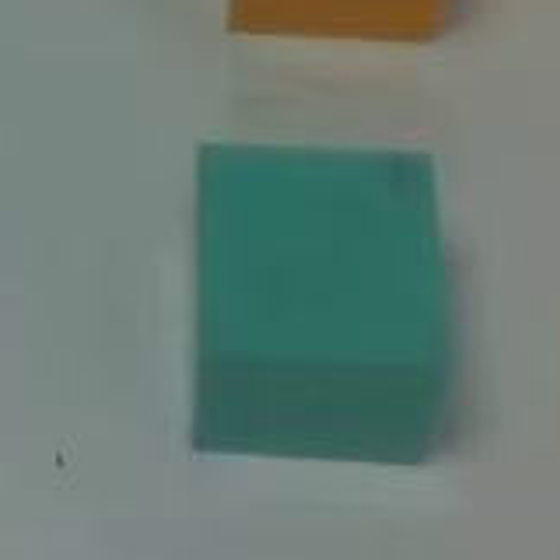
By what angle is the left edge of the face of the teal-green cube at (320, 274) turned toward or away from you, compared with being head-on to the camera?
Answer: toward by 6°
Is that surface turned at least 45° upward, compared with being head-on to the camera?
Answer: no
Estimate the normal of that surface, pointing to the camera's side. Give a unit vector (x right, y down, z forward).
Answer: (0.09, -0.44, -0.89)
